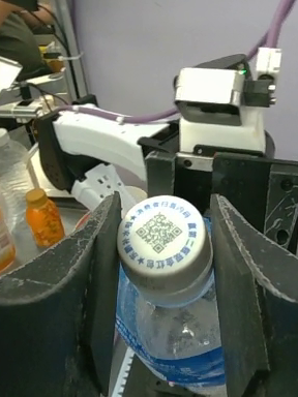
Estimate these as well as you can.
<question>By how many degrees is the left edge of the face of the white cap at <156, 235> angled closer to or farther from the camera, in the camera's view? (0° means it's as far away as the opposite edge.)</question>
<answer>farther from the camera by 15 deg</answer>
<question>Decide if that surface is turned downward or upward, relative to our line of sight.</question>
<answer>upward</answer>
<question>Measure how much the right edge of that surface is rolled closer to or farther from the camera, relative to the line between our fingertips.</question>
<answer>closer to the camera by 11 deg</answer>
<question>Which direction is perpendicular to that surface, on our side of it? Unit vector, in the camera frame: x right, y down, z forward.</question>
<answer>(-0.24, -0.56, -0.79)</answer>
